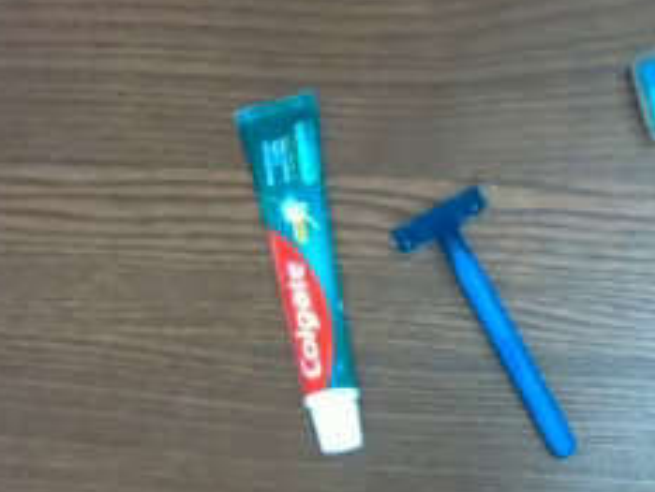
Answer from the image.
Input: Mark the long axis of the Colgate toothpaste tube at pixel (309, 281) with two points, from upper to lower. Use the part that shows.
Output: (270, 97) and (346, 451)
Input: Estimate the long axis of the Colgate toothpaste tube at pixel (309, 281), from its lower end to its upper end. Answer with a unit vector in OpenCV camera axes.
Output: (-0.18, -0.91, 0.38)
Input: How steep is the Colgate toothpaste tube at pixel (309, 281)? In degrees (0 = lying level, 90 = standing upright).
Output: 5°.
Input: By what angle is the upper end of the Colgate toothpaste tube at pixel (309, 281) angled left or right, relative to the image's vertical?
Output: 12° left.
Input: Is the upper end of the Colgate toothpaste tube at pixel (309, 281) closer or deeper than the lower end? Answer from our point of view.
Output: Deeper.
